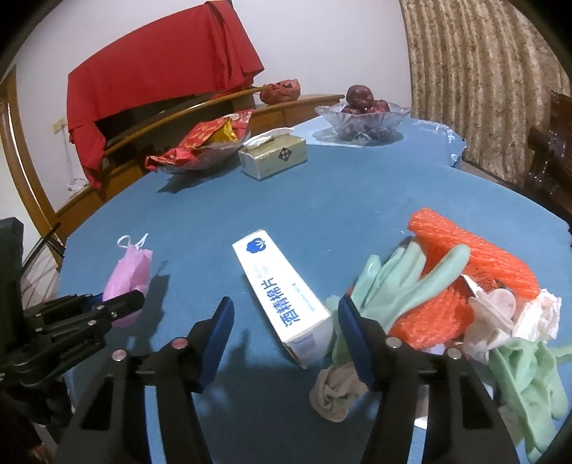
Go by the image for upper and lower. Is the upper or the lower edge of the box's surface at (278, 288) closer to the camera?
Lower.

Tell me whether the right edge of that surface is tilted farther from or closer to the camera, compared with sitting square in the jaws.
Closer.

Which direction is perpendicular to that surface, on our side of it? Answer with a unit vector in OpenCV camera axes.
[-0.22, -0.77, -0.60]

